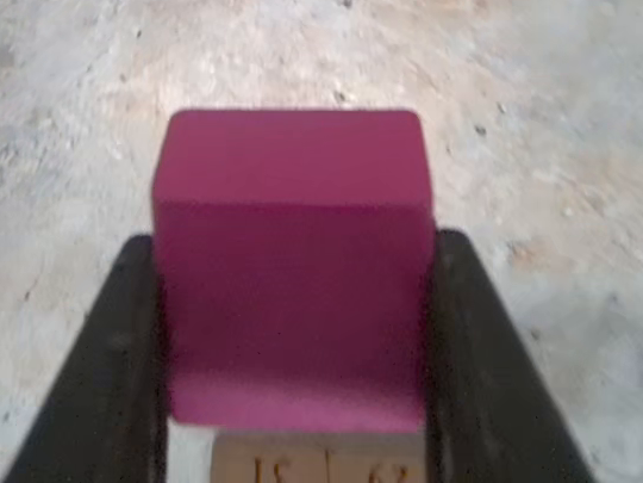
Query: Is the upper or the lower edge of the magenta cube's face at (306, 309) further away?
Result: Lower
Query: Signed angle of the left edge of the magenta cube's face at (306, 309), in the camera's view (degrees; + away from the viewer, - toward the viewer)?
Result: 1
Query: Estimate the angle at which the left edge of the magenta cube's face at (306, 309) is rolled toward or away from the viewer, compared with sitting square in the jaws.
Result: Away by 2°
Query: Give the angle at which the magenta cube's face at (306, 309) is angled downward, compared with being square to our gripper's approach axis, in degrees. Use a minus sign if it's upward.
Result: -20
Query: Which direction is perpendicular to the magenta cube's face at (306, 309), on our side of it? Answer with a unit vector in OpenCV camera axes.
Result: [0.00, 0.54, -0.84]
